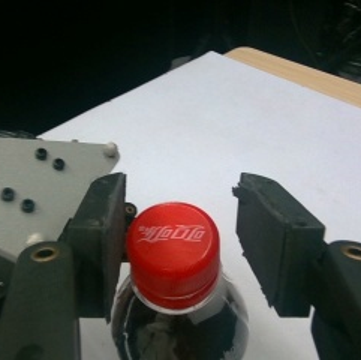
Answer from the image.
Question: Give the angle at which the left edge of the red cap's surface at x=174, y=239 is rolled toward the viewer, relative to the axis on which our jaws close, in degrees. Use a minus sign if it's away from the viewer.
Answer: -4

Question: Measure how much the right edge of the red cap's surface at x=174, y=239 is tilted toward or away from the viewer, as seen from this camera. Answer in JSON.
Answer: {"direction": "toward", "degrees": 1}

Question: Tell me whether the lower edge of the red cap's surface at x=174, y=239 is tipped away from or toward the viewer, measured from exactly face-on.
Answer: toward

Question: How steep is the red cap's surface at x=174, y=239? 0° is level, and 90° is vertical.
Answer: 4 degrees

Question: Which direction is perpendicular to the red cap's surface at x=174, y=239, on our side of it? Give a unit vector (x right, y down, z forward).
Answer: x=-0.01, y=-0.74, z=-0.68

